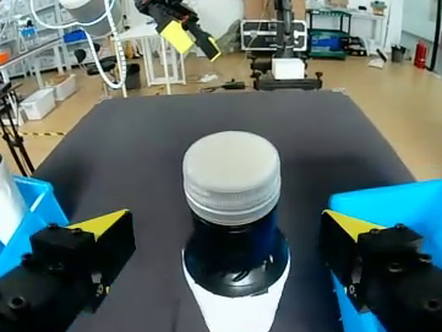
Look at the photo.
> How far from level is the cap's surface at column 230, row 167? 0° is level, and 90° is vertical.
5°
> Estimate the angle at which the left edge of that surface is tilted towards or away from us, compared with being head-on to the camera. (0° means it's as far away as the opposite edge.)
Away from us by 8°
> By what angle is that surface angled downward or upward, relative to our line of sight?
Upward by 48°
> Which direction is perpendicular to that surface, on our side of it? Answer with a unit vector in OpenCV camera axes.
[-0.11, -0.74, -0.66]
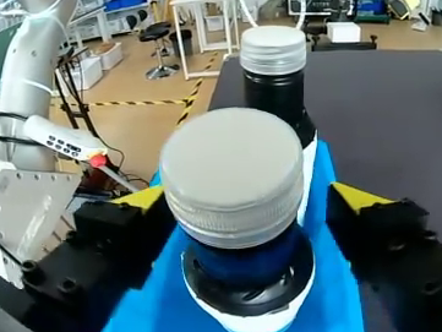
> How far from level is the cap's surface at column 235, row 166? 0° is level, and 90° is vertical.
10°
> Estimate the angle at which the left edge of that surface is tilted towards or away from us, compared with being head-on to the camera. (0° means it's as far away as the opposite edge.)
Away from us by 6°
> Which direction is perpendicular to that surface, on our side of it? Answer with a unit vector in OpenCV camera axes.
[-0.12, -0.58, -0.81]
